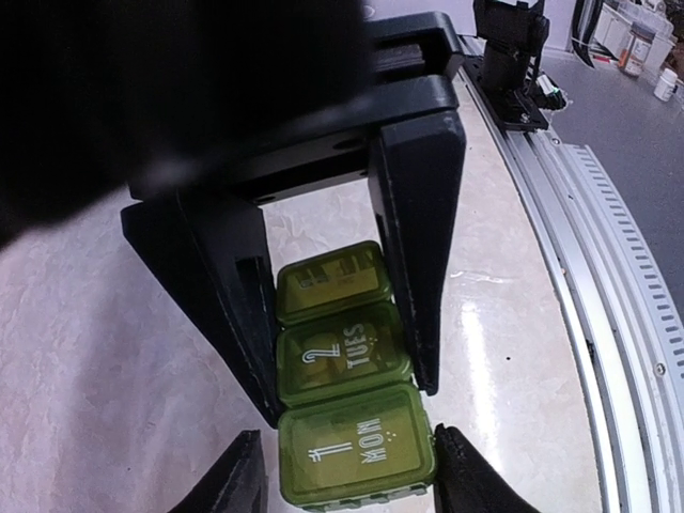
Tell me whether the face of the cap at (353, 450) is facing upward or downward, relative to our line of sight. Up
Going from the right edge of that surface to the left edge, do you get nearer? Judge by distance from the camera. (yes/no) No
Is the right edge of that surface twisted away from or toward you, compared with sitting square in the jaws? Toward
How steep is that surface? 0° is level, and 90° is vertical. 16 deg
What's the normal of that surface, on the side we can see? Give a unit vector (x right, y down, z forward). x=-0.28, y=-0.65, z=-0.71
